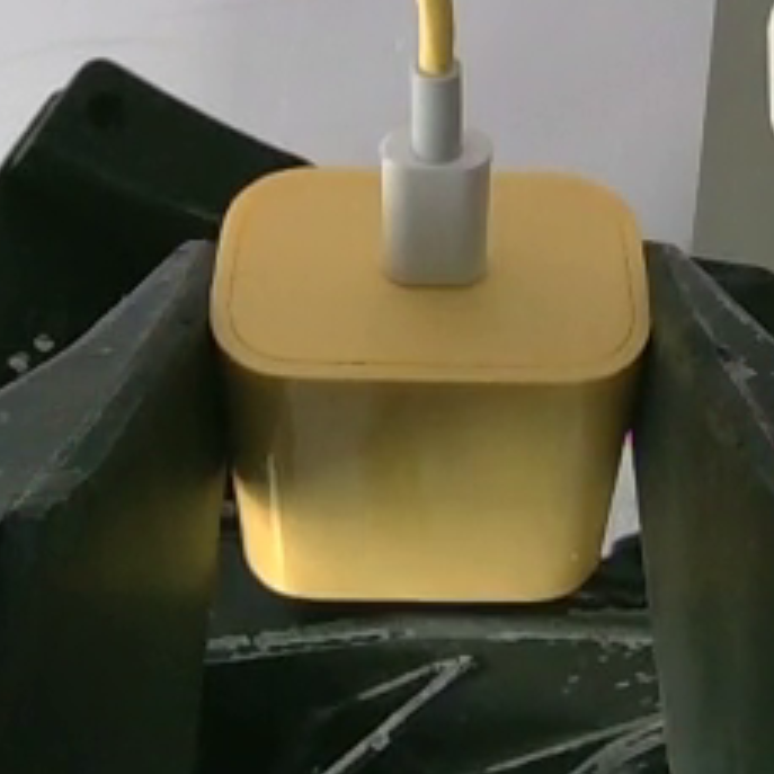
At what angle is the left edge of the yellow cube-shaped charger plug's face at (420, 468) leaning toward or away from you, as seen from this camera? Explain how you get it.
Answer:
Normal (right, down, forward): [-0.04, 0.75, -0.66]
Result: away by 2 degrees
